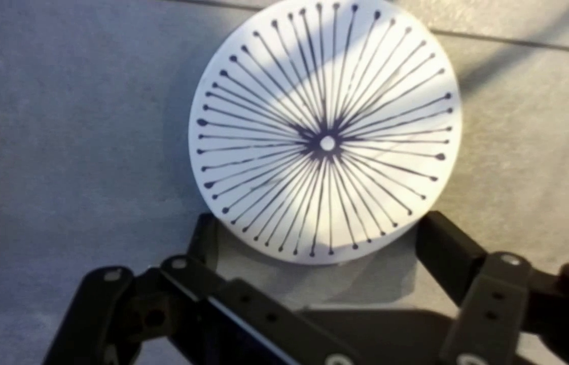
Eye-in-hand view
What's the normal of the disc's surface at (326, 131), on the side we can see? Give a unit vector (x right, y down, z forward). x=0.10, y=0.27, z=-0.96
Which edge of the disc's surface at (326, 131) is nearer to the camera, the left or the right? Left.
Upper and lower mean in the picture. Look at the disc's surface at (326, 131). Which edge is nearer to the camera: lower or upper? Upper.
